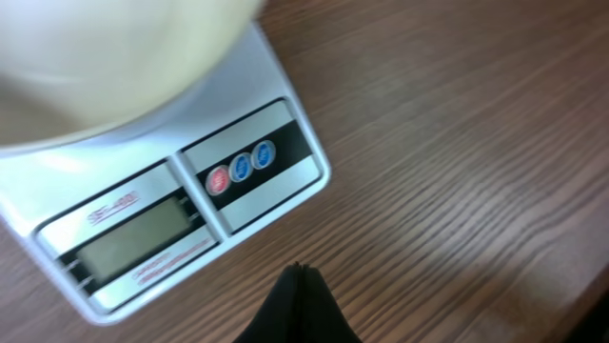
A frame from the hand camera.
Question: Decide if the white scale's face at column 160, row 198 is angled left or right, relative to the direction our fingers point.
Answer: right

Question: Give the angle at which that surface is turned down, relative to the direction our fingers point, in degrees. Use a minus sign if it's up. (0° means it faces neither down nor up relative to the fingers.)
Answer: -21

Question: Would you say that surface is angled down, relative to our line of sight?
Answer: yes

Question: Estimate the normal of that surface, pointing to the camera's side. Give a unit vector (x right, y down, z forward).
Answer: [0.37, 0.08, -0.92]

